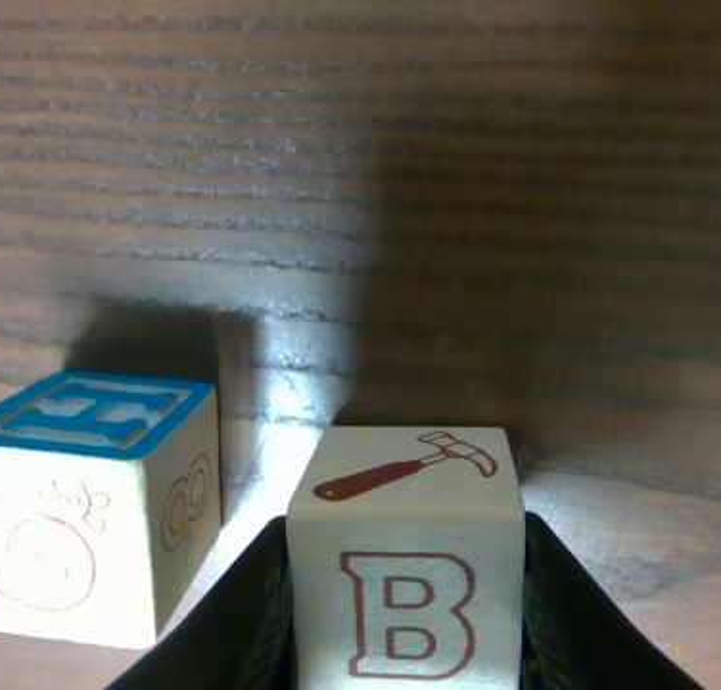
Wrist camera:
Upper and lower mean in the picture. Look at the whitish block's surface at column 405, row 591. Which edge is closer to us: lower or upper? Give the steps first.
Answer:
Normal (right, down, forward): (-0.07, 0.17, -0.98)
Result: The upper edge
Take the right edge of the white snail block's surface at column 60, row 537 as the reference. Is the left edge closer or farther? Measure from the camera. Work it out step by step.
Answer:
Normal (right, down, forward): (-0.15, 0.22, -0.96)
Result: Farther
